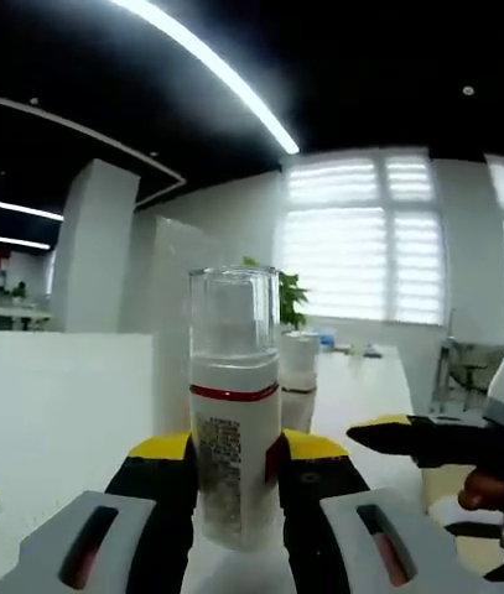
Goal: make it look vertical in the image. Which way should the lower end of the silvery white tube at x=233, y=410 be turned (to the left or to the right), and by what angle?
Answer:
0 degrees.
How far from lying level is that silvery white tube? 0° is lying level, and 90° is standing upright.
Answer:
85 degrees.
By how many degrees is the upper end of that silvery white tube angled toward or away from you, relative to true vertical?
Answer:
Toward me by 1 degree.
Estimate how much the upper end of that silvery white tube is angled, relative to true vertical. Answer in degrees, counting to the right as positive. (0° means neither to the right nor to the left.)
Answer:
-5
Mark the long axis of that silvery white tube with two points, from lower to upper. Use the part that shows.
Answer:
x=234, y=550 and x=233, y=266
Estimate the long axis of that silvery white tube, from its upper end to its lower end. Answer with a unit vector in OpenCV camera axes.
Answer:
[0.01, 1.00, -0.05]
